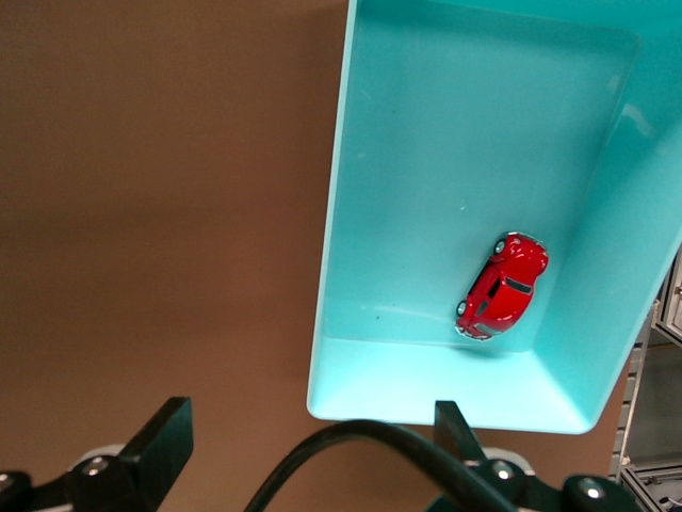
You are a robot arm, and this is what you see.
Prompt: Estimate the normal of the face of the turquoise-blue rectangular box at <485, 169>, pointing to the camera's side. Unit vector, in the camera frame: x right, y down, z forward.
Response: x=0.03, y=0.40, z=-0.91

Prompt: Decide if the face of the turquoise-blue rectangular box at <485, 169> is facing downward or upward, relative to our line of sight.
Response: down

